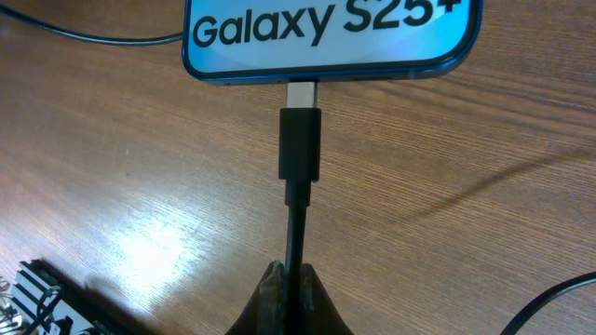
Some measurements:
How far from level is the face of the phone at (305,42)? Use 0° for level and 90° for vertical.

8 degrees

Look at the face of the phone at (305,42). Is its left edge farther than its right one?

yes

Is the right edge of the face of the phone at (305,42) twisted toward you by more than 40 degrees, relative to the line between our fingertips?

no

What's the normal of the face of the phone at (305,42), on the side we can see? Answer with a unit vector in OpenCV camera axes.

x=-0.36, y=0.03, z=-0.93

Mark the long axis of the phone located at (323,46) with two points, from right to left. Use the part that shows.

(476,44) and (181,48)

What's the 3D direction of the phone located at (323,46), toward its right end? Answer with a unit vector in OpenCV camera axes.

x=0.93, y=0.13, z=-0.35

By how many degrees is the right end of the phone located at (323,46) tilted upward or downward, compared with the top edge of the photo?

upward by 1 degree

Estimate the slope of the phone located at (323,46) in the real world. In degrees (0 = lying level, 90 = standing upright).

3 degrees

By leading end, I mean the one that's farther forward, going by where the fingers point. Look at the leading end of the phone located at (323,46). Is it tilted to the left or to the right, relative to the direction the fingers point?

to the left

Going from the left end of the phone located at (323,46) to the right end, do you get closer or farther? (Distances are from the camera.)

closer

